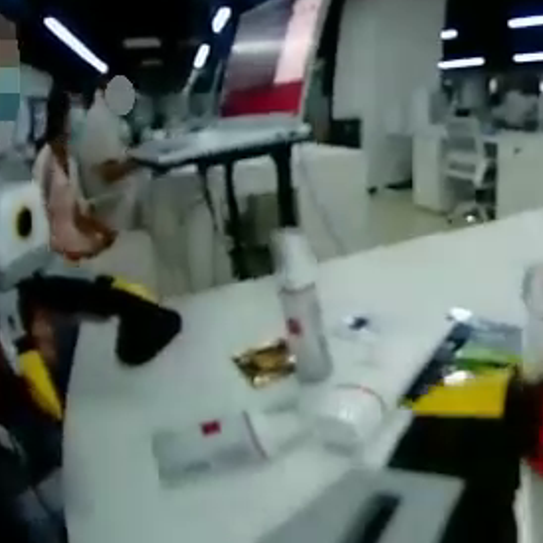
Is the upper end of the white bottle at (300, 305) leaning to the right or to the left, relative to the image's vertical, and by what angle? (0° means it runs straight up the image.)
10 deg left.
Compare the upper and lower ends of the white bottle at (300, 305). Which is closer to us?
Upper.
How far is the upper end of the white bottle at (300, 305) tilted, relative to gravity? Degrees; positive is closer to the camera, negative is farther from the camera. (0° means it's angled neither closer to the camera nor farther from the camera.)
-4
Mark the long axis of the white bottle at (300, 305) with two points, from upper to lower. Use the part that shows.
(290, 228) and (317, 381)
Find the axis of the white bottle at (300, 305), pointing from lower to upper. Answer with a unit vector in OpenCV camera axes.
(-0.13, -0.96, -0.25)
